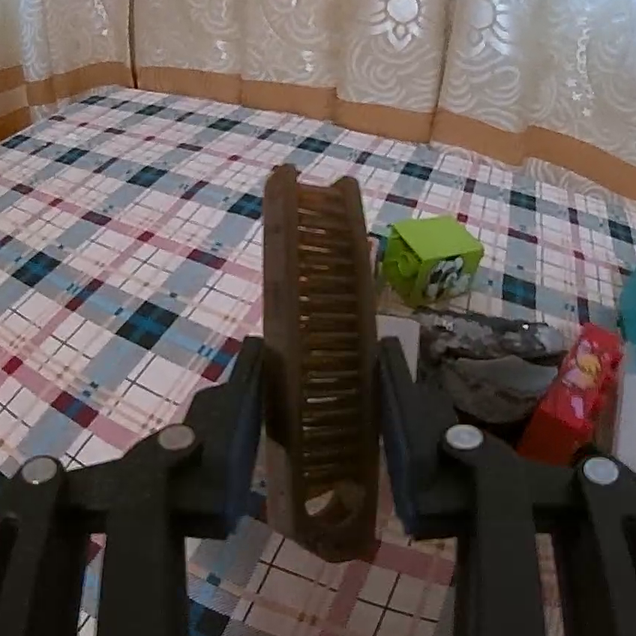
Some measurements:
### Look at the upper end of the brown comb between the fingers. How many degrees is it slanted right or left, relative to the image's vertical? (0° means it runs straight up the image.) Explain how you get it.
Ends: upper x=315, y=164; lower x=324, y=562
Result: 1 deg left

